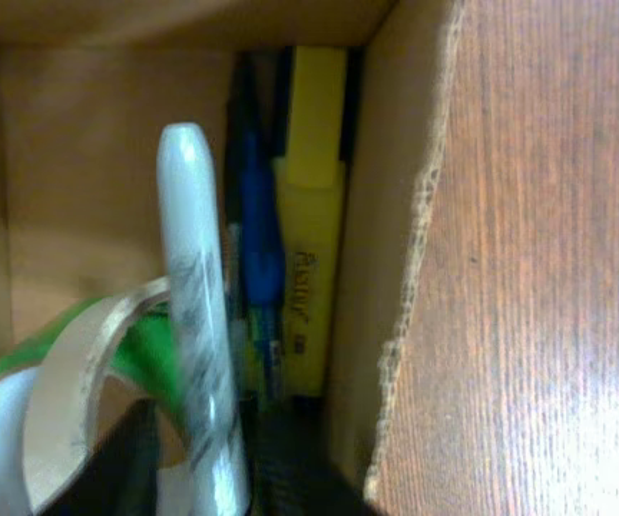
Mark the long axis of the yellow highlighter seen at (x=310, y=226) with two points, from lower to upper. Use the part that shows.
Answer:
(x=305, y=396) and (x=313, y=47)
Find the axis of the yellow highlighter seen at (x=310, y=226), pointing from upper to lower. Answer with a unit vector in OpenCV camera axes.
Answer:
(-0.02, 0.99, 0.11)
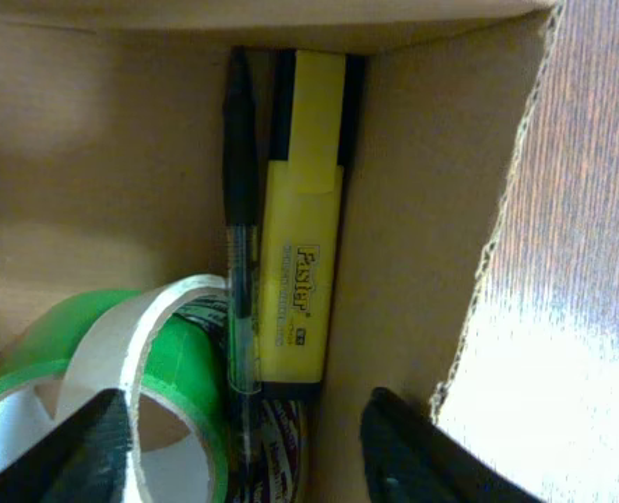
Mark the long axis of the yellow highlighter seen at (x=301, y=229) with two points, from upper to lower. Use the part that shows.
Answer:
(x=319, y=51) and (x=284, y=399)
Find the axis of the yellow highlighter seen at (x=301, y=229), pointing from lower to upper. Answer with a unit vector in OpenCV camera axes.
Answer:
(0.10, -0.97, -0.21)
